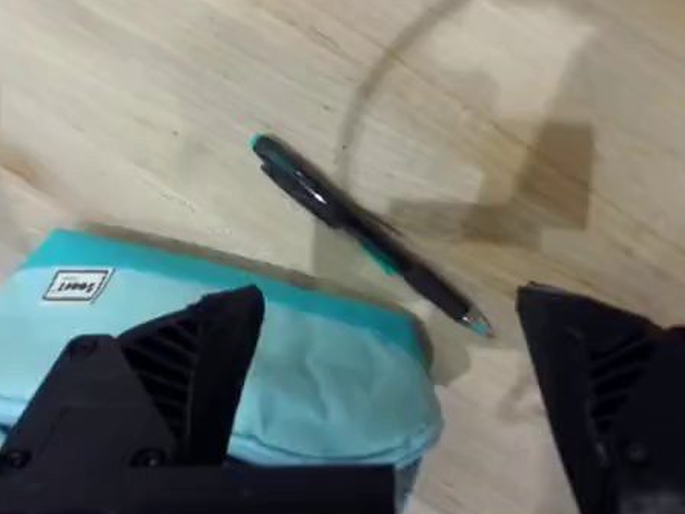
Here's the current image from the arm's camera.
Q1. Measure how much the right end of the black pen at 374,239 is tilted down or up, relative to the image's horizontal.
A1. Down by 38°

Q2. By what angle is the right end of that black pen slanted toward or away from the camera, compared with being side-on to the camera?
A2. Toward by 2°

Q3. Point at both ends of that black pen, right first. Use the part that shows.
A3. 494,335 and 250,141

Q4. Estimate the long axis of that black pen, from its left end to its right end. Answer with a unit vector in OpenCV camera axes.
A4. [0.78, 0.62, -0.05]

